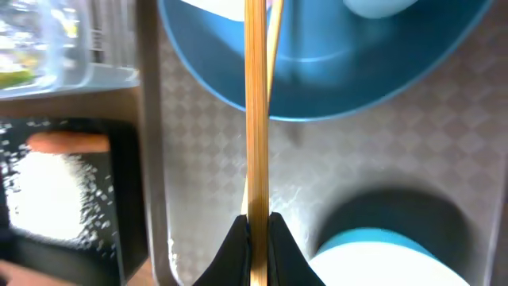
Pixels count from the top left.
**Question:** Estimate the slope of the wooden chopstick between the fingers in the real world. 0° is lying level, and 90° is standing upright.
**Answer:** 7°.

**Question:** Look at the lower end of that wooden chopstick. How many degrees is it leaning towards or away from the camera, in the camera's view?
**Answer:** 2° away.

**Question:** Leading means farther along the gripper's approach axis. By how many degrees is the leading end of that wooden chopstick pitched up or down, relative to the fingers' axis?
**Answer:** 67° up.

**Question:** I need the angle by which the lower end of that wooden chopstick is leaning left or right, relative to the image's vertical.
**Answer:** 1° right.

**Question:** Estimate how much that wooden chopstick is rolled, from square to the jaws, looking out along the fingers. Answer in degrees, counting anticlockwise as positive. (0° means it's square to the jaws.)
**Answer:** 2

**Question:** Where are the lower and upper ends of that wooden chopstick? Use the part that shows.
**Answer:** (260, 285) and (254, 0)

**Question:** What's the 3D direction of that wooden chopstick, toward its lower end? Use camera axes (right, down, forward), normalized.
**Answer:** (0.02, 1.00, 0.02)

